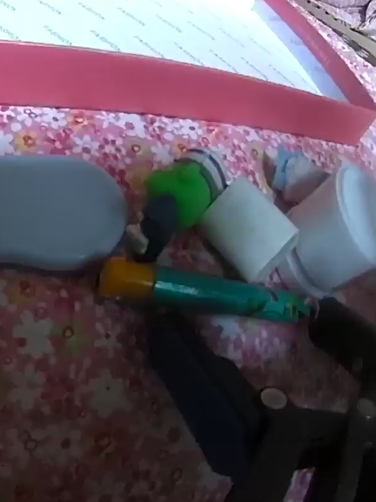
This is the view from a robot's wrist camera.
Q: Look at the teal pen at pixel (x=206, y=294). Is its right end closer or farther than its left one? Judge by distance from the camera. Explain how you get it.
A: Ends: right (x=311, y=310); left (x=99, y=275)
Axis, left to right (right, down, forward): x=0.87, y=0.18, z=0.47
Result: farther
